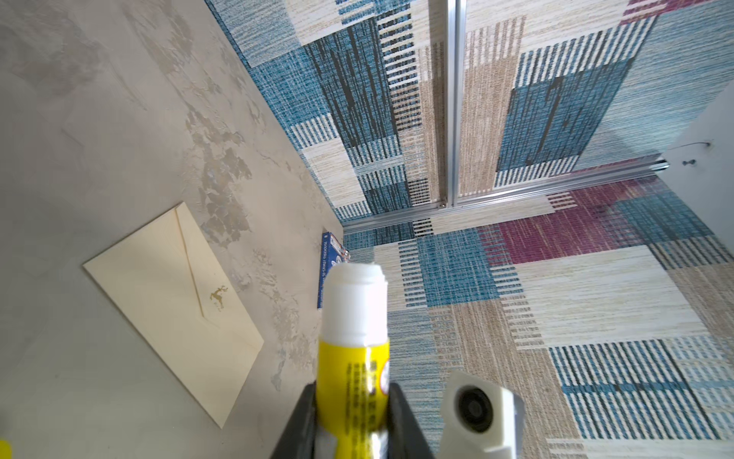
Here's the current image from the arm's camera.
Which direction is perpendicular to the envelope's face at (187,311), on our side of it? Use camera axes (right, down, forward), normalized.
x=0.96, y=-0.18, z=-0.20

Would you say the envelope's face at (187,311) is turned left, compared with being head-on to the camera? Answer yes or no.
no

